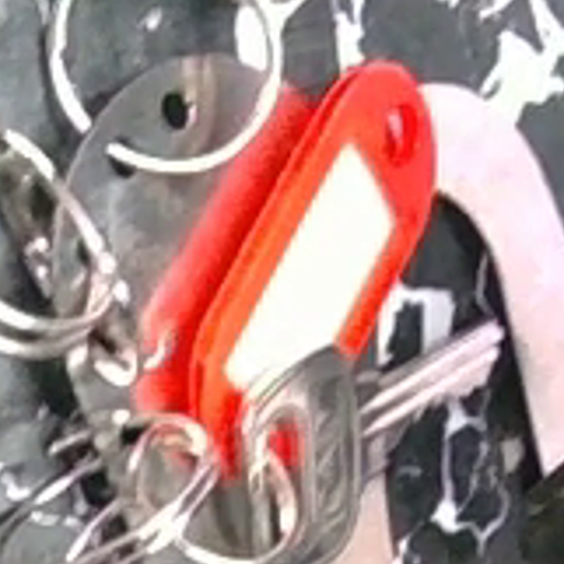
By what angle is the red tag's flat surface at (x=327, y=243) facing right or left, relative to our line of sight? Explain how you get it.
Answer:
Normal (right, down, forward): [0.76, 0.06, -0.65]
Result: 51° right
